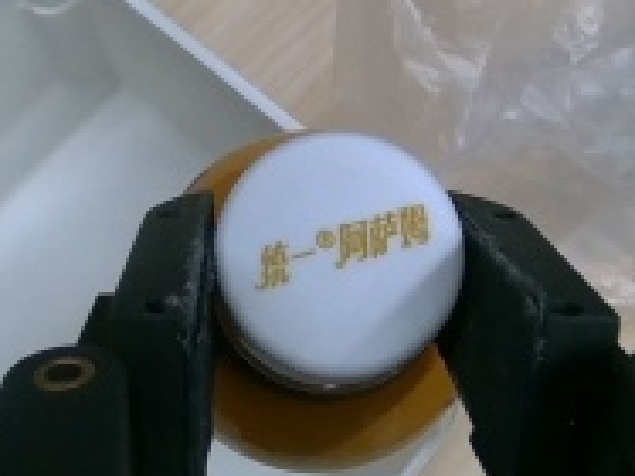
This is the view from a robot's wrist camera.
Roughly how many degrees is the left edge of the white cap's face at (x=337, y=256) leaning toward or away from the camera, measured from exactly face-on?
5° toward the camera
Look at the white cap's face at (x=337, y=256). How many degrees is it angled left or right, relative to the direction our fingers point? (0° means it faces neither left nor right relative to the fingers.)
0°
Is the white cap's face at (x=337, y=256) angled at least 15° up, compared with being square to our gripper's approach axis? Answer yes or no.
yes
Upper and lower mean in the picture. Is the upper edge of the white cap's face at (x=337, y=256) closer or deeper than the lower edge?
deeper
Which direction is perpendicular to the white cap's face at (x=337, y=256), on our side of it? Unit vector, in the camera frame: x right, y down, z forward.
(0.07, -0.18, -0.98)
